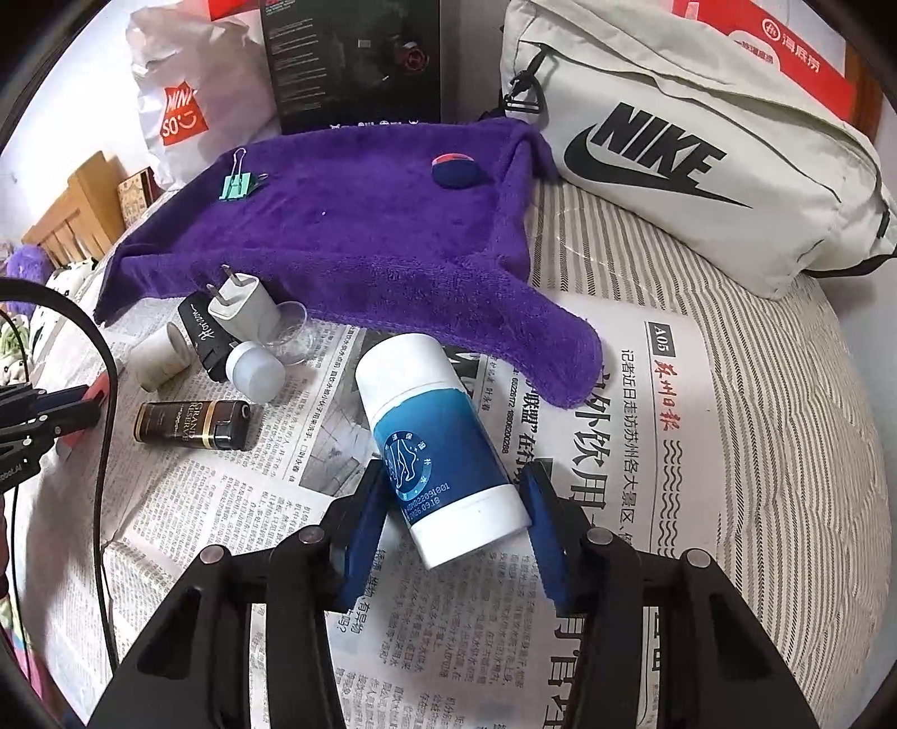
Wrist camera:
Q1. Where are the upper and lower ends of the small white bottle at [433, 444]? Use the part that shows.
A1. [391, 337] and [477, 550]

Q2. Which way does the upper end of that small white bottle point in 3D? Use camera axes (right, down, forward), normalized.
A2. x=-0.36, y=-0.77, z=0.52

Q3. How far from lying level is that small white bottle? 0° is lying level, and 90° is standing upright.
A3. 0 degrees.

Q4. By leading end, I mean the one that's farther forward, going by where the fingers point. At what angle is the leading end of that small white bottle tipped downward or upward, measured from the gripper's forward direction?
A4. 44 degrees up.

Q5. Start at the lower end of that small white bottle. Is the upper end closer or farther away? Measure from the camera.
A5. Farther away.

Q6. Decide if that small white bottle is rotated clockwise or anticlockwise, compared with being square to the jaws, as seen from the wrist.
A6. Anticlockwise.

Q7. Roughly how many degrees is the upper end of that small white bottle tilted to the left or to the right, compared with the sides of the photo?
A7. 22 degrees left.

